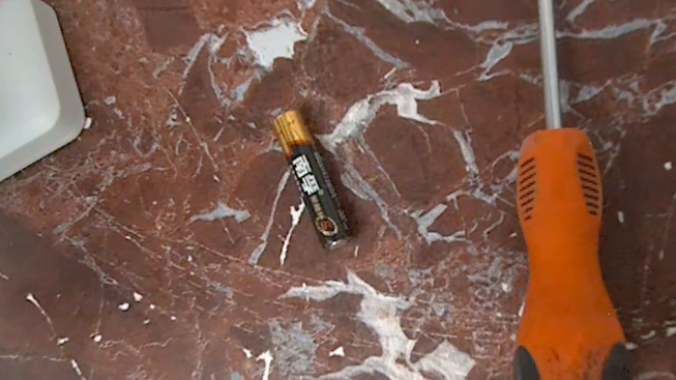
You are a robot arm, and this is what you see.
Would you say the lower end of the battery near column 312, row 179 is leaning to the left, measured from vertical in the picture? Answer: No
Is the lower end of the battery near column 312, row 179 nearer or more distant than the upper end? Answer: Nearer
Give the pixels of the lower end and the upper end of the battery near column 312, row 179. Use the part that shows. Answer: column 338, row 246 and column 286, row 111
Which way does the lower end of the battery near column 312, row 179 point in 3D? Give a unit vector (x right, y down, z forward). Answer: [0.37, 0.89, -0.28]
